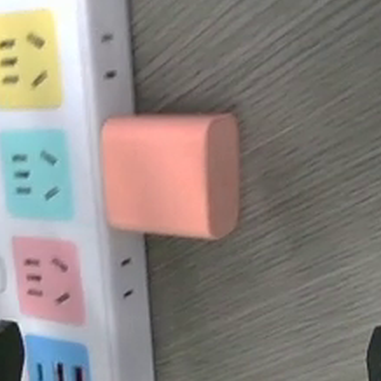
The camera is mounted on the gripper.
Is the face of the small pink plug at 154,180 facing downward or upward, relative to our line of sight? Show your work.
Normal (right, down, forward): (-0.48, 0.18, -0.86)
Result: Down.

